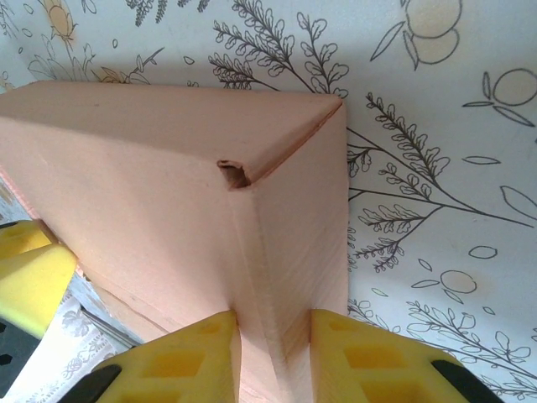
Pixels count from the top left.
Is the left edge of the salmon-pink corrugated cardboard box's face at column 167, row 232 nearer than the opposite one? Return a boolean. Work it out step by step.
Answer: Normal (right, down, forward): (-0.57, 0.54, -0.62)
Result: false
